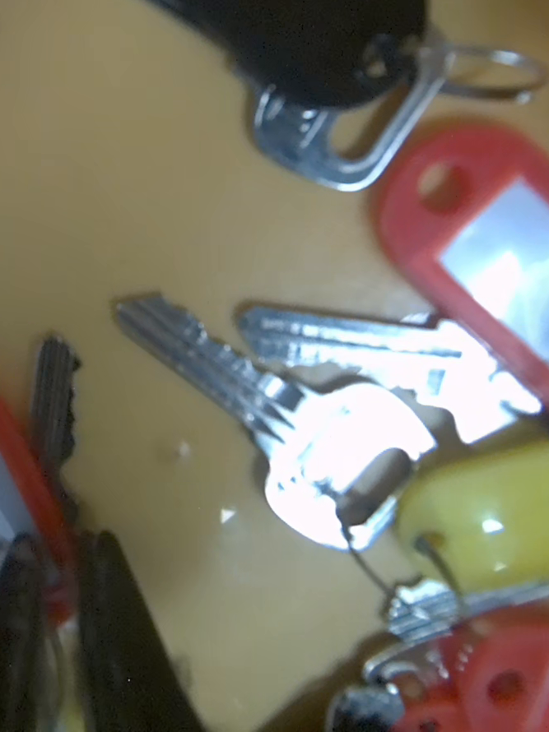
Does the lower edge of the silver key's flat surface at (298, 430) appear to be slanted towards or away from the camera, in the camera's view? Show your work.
Normal (right, down, forward): (0.20, 0.40, -0.90)
Result: away

